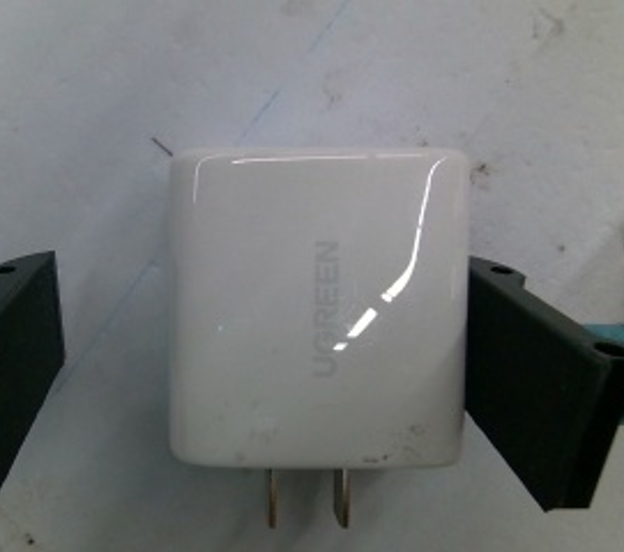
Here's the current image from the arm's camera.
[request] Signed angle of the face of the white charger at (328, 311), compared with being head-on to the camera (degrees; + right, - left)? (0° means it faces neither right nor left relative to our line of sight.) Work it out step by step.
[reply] Normal (right, down, forward): [0.18, 0.04, -0.98]
Result: 12
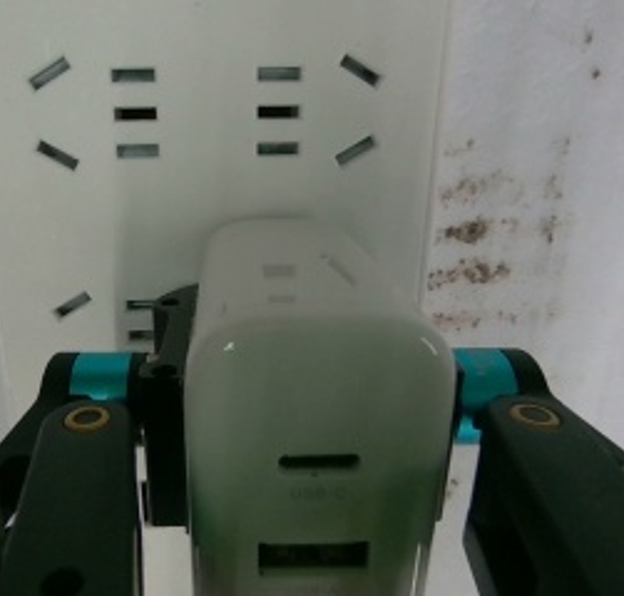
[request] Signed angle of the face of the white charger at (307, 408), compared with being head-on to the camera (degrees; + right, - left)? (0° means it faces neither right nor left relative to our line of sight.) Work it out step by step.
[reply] Normal (right, down, forward): [0.18, 0.31, -0.94]
Result: 11
